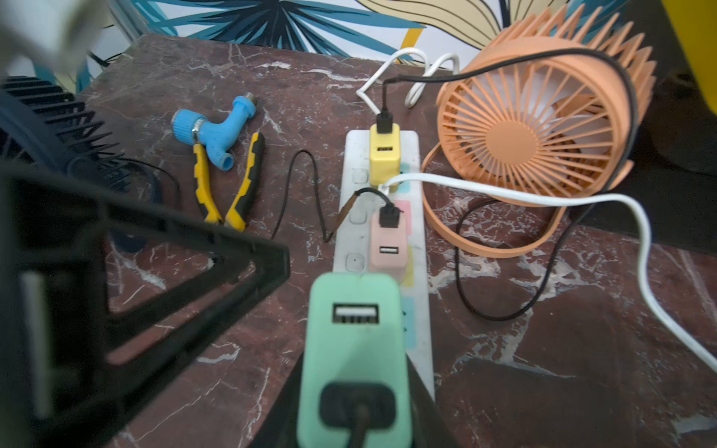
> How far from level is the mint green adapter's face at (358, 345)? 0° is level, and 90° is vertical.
2 degrees
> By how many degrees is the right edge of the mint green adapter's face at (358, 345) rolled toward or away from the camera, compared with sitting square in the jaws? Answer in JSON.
{"direction": "toward", "degrees": 4}
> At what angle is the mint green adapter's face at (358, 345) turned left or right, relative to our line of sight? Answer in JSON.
{"direction": "left", "degrees": 3}
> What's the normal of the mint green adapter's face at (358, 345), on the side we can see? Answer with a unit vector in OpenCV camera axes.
x=-0.04, y=-0.43, z=-0.90
